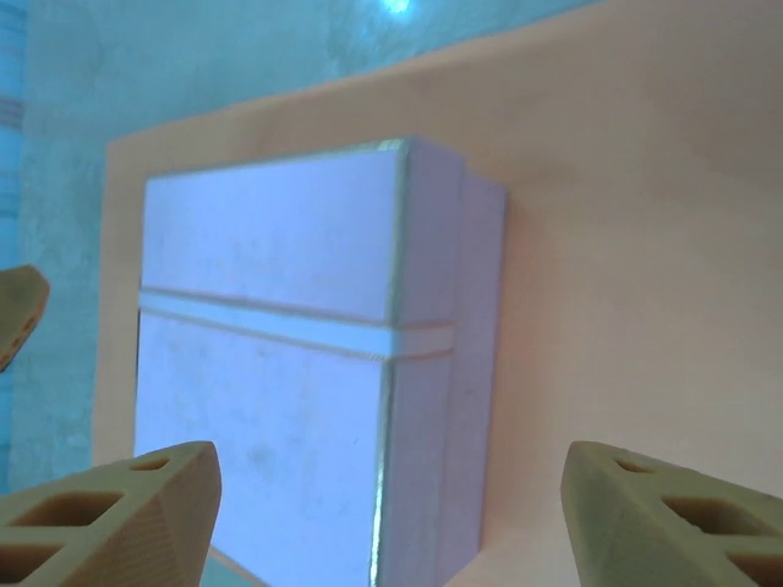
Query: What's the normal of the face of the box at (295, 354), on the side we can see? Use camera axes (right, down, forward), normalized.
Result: [-0.60, 0.01, -0.80]
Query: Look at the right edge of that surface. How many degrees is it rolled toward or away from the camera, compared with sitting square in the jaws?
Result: 37° toward the camera
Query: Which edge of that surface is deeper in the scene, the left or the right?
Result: the left edge
